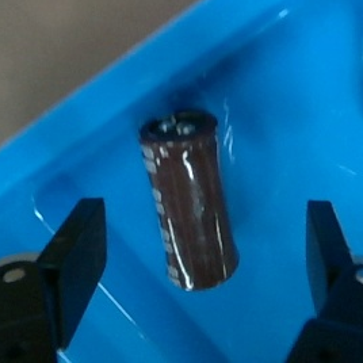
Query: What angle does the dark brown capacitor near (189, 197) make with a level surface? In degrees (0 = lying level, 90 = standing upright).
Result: 0 degrees
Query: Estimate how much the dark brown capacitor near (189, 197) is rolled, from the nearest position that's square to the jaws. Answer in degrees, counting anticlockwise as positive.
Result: 7
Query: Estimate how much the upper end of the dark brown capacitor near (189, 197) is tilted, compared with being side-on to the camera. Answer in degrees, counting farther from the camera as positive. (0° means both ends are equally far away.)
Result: -30
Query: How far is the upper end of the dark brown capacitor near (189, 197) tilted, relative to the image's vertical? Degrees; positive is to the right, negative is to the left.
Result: -10
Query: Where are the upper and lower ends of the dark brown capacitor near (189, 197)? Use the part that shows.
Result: (174, 112) and (206, 288)
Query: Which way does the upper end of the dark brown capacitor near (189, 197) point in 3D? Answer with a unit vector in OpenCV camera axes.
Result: x=-0.18, y=-0.87, z=-0.46
